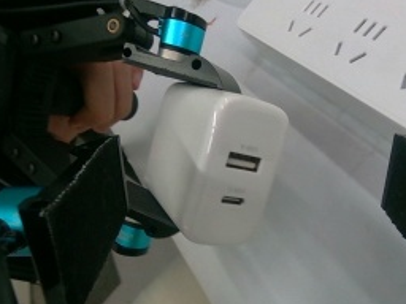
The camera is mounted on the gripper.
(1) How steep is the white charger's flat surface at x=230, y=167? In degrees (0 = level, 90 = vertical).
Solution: 70°
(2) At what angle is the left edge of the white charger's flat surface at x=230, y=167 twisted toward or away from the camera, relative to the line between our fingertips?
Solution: Toward by 15°
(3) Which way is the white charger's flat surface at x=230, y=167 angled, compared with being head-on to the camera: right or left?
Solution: Right
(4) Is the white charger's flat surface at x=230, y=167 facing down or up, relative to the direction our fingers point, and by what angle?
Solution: 0°
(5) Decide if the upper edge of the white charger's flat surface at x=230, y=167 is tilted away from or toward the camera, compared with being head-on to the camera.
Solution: Toward
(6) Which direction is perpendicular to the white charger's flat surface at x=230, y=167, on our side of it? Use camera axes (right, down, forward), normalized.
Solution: x=0.19, y=0.24, z=-0.95
